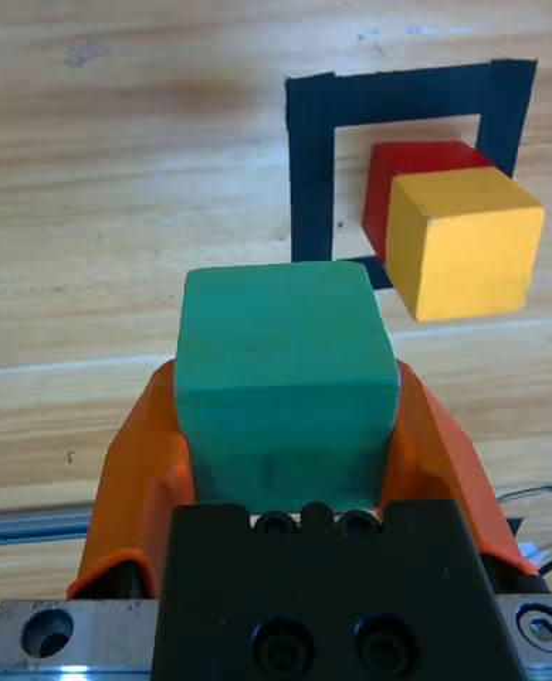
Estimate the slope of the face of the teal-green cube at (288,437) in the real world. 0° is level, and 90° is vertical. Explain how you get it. Normal (right, down, forward): x=0.06, y=0.61, z=-0.79
Up: x=0.11, y=0.57, z=-0.81
Result: 4°
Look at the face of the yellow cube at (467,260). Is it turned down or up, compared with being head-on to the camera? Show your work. Normal (right, down, forward): x=0.10, y=0.58, z=-0.81
Result: Down
